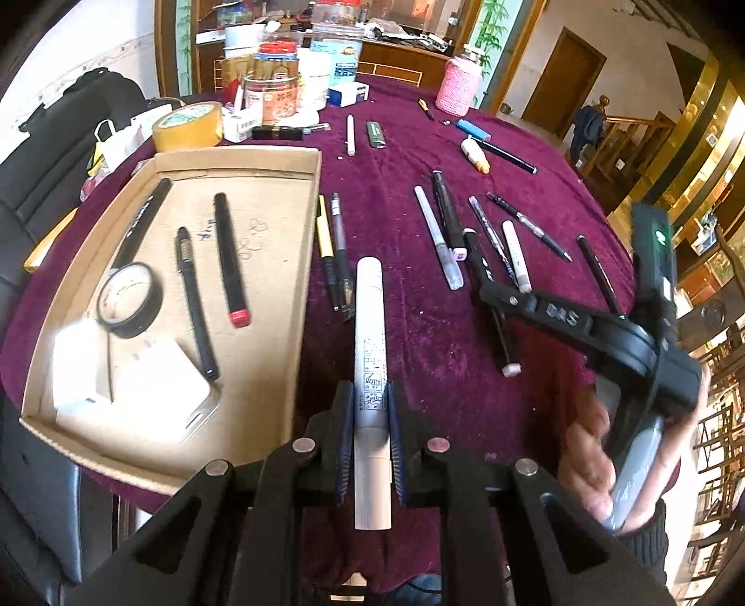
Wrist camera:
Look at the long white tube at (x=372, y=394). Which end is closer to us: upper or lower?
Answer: the lower end
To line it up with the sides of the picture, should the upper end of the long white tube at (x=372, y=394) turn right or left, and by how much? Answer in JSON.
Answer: {"turn": "right", "degrees": 1}
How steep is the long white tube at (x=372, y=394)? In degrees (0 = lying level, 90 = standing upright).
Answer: 2 degrees
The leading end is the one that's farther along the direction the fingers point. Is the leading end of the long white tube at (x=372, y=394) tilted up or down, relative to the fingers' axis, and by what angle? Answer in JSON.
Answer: {"direction": "up", "degrees": 46}
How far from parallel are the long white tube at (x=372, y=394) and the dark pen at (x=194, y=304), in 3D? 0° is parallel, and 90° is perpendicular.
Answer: 29 degrees
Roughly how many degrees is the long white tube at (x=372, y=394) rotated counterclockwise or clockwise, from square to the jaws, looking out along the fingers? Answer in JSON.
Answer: {"direction": "counterclockwise", "degrees": 1}
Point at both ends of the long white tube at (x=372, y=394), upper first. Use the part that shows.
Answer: (x=370, y=257) and (x=374, y=529)
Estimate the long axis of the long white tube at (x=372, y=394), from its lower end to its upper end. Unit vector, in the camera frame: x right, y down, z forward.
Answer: x=-0.01, y=-0.86, z=0.52
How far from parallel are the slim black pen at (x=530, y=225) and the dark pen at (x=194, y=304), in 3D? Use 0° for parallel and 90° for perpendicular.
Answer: 17 degrees
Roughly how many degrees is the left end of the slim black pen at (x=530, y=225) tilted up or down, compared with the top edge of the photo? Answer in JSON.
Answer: {"direction": "up", "degrees": 40}
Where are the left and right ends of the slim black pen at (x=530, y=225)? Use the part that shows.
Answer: (x=487, y=192) and (x=571, y=261)
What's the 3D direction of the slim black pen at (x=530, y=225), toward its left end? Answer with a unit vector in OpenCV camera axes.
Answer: x=-0.73, y=-0.64, z=0.25
